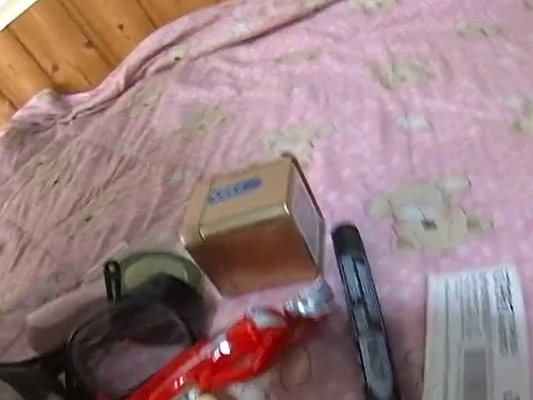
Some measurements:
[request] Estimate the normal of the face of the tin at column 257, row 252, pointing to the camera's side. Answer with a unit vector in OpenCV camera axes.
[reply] (-0.08, 0.58, -0.81)
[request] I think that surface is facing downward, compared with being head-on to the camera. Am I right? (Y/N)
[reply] Y
